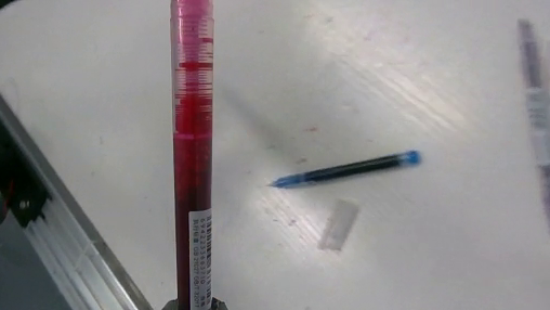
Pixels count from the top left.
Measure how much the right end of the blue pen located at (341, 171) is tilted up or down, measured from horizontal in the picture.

11° up

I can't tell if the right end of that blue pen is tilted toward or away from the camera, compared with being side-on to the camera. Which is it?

toward

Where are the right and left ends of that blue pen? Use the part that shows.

(420, 156) and (270, 185)

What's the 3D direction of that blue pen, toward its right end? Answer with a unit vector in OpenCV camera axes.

[0.87, -0.20, -0.44]

